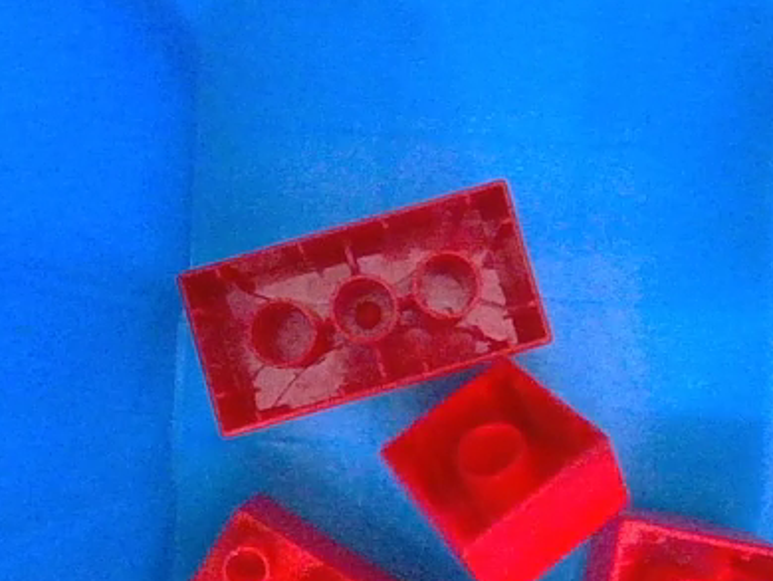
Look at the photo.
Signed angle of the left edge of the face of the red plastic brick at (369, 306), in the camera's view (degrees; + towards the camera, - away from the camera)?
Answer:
-4
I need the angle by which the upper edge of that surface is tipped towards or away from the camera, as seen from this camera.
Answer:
Away by 4°.
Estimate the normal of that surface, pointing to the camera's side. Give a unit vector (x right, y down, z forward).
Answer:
[-0.05, -0.09, -1.00]
